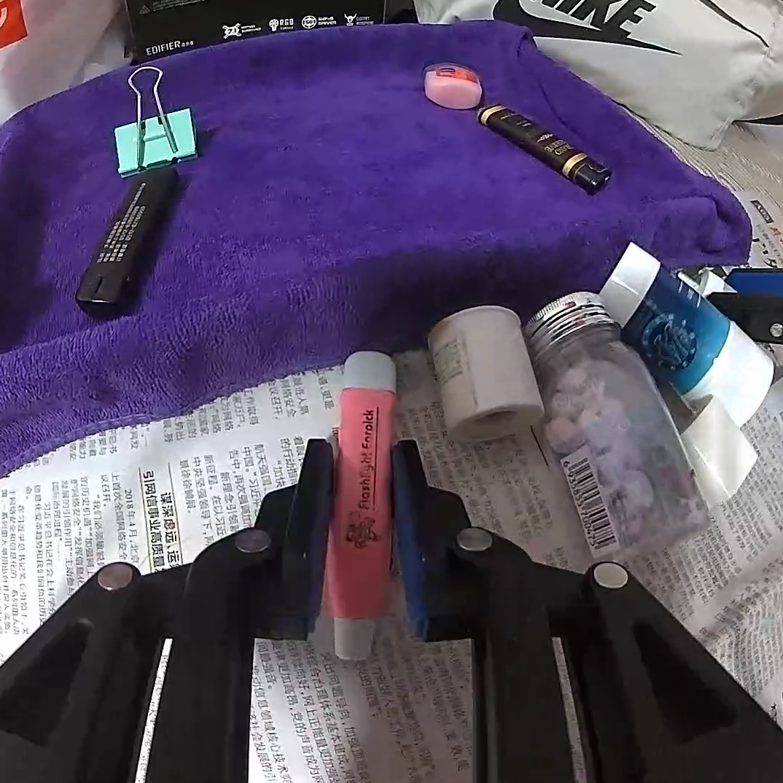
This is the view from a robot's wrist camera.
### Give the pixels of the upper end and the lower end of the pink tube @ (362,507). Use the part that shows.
(373,352) and (350,660)

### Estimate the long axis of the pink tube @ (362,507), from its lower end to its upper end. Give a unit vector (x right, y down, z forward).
[0.04, -0.92, 0.39]

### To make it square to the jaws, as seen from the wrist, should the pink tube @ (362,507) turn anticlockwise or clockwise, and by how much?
Turn it anticlockwise by 6 degrees.

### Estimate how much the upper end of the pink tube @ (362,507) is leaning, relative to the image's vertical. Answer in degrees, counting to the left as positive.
-4

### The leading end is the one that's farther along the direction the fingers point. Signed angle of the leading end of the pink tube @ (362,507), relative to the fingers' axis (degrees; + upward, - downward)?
45

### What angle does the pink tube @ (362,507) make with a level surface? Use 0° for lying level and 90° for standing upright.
1 degree.

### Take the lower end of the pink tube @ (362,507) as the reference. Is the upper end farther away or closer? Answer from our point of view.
Farther away.

